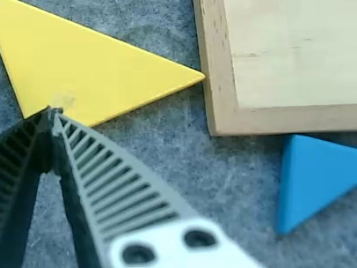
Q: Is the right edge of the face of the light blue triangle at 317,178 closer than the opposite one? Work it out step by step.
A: Normal (right, down, forward): x=0.16, y=-0.13, z=-0.98
Result: Nope
